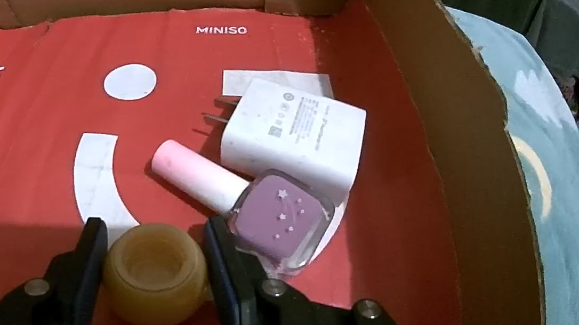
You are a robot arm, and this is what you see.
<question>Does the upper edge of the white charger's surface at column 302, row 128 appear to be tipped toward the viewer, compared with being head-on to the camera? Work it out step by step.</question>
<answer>Normal (right, down, forward): (0.16, -0.54, -0.83)
Result: No</answer>
